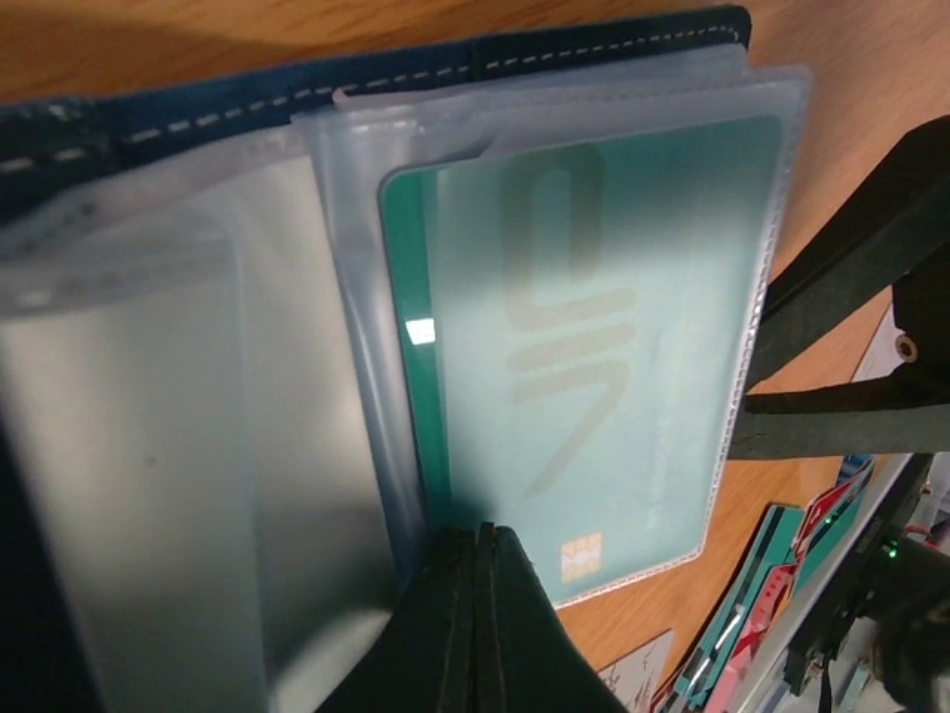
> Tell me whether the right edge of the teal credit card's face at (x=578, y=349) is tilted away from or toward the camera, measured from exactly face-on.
Away
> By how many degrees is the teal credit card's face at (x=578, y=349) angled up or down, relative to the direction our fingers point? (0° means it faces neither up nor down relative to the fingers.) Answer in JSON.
{"direction": "down", "degrees": 2}
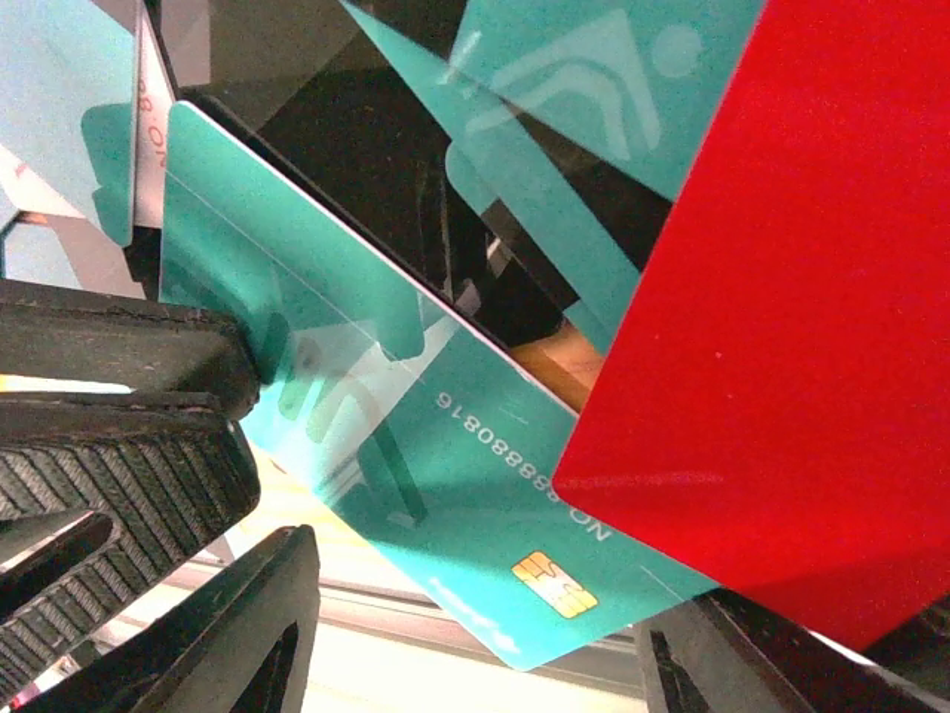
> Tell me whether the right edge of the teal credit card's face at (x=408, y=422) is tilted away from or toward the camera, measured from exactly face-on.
Toward
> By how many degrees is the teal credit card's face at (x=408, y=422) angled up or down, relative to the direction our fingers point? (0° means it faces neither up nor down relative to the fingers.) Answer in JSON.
{"direction": "down", "degrees": 8}
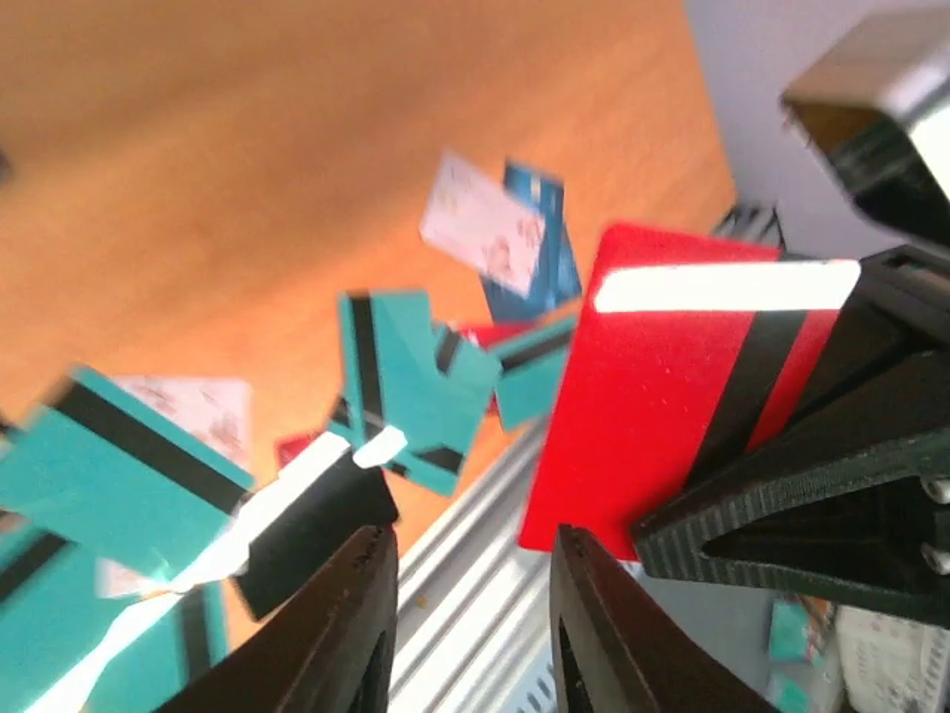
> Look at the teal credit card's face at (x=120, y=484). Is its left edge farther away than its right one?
No
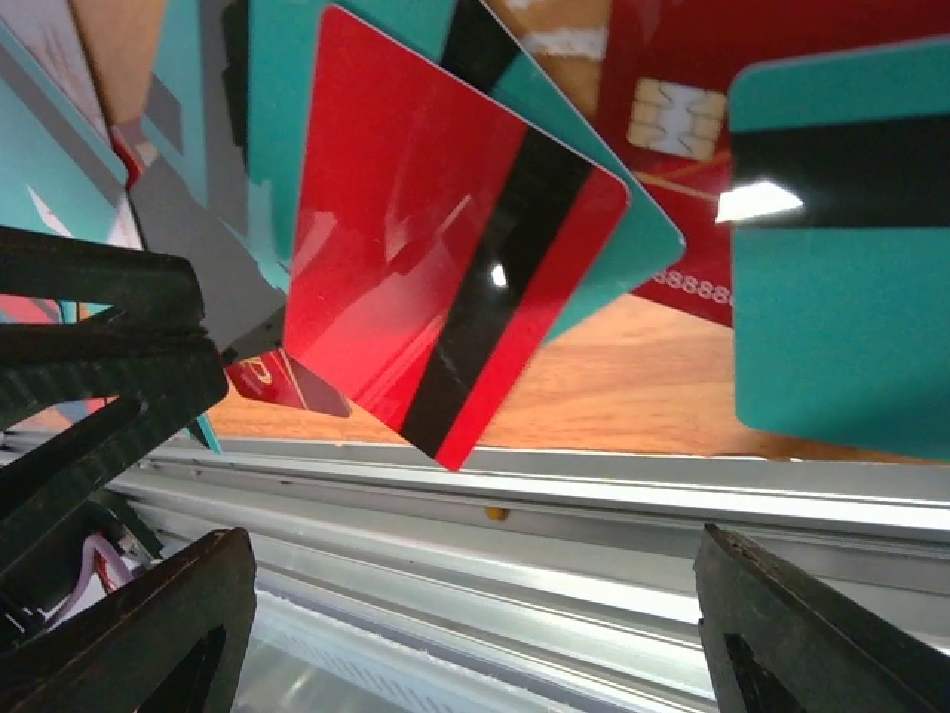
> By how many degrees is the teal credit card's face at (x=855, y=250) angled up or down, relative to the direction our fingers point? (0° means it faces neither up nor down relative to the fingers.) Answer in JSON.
{"direction": "down", "degrees": 15}
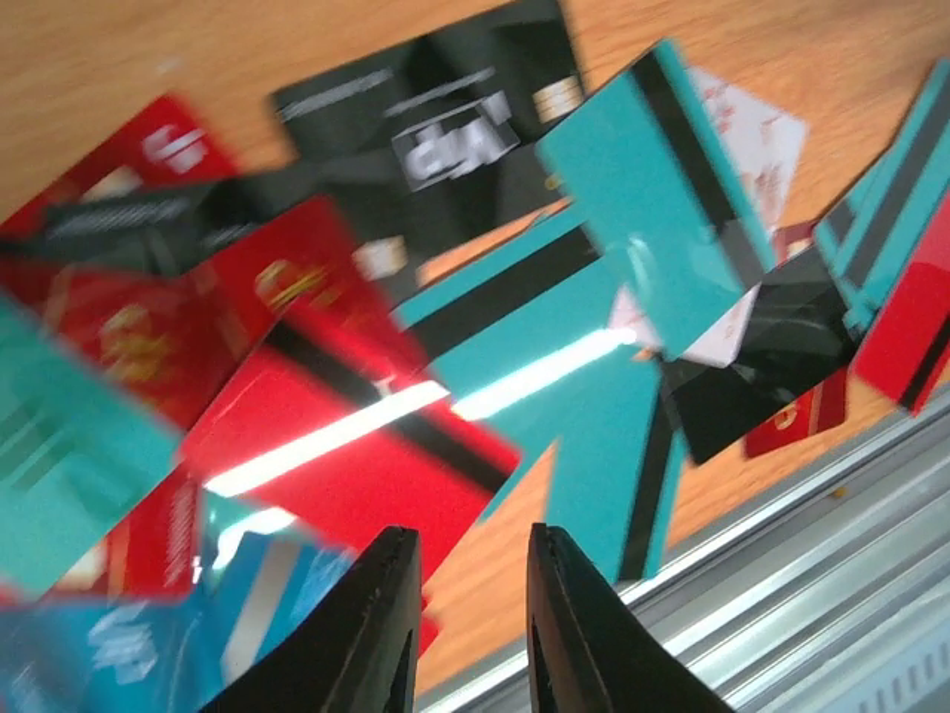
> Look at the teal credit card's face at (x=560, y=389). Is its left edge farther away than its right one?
No
